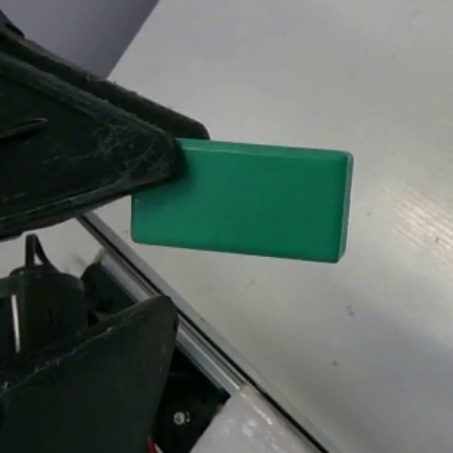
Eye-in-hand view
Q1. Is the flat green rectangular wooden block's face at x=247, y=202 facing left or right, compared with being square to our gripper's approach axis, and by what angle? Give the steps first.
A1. Normal (right, down, forward): x=-0.32, y=0.09, z=-0.94
Fingers: x=0.15, y=-0.75, z=0.65
Result: 8 deg left.

